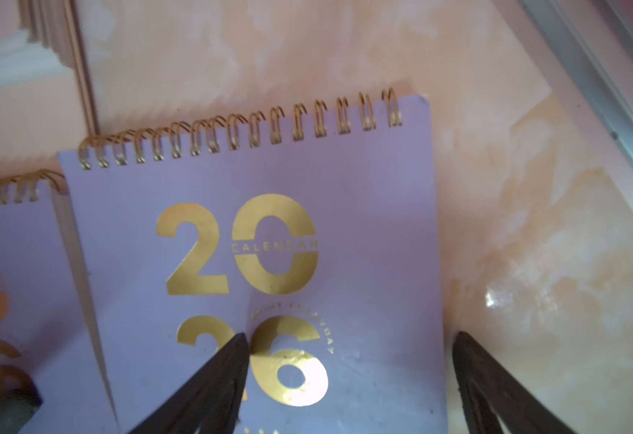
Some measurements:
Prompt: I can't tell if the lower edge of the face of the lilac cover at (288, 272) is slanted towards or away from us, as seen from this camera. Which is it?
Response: Away.

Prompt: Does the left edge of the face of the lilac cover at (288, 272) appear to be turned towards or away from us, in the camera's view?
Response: Away.

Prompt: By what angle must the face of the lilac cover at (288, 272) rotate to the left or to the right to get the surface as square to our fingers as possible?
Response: Turn it 7 deg right.

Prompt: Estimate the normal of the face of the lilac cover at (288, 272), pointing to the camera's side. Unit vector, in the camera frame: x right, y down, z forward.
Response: x=-0.25, y=0.16, z=-0.96

